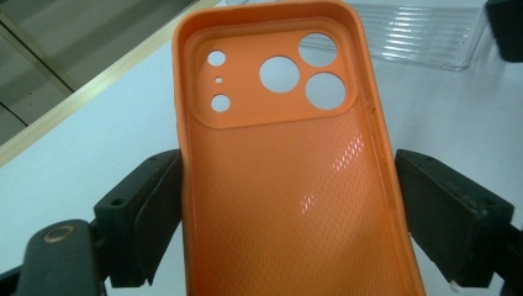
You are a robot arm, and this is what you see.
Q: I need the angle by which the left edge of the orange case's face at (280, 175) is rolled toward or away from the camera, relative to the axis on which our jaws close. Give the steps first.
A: Normal (right, down, forward): [-0.01, -0.23, -0.97]
Line between the fingertips: [1.00, 0.00, 0.00]
Result: 0°.
